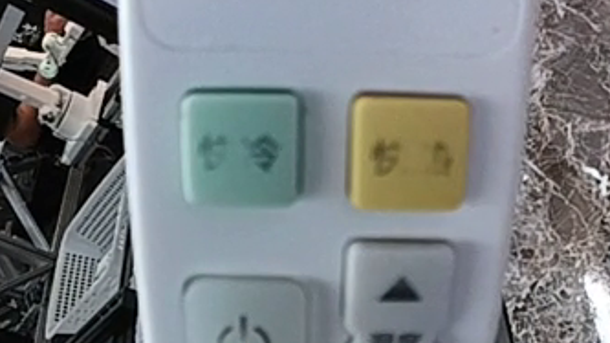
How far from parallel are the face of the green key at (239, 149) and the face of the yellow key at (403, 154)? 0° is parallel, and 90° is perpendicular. 1°
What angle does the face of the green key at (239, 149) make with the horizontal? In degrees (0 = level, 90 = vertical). 66°
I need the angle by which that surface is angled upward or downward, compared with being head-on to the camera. 13° downward
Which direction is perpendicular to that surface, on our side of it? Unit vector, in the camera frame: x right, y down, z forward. [-0.03, 0.26, -0.97]
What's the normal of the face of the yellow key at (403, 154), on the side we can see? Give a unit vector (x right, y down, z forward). [-0.04, 0.24, -0.97]
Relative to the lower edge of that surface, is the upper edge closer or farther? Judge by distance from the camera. closer
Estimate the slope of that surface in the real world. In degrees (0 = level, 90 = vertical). 65°
